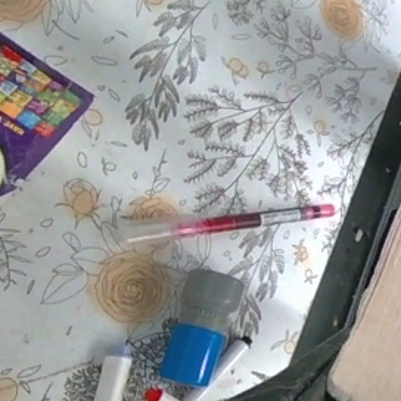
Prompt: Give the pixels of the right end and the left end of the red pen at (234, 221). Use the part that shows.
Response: (335, 210) and (122, 234)

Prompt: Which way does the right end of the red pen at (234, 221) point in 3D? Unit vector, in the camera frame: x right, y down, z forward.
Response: x=0.91, y=-0.10, z=0.41

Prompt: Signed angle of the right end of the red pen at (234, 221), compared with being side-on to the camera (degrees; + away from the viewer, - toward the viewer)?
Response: 27

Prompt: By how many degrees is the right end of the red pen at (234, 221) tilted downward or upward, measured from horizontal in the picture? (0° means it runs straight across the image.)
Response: Up by 6°.

